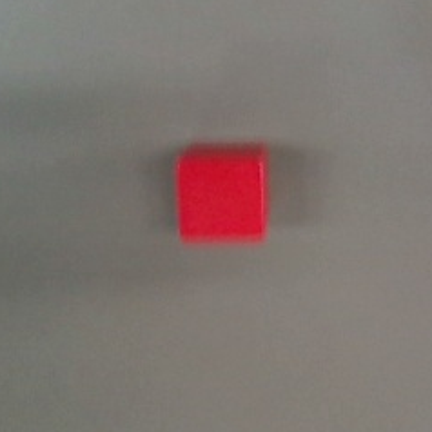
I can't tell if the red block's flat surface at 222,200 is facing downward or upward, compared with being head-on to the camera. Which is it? down
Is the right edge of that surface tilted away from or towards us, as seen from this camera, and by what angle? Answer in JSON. {"direction": "towards", "degrees": 6}
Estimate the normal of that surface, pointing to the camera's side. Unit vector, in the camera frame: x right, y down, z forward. (-0.11, 0.27, -0.96)
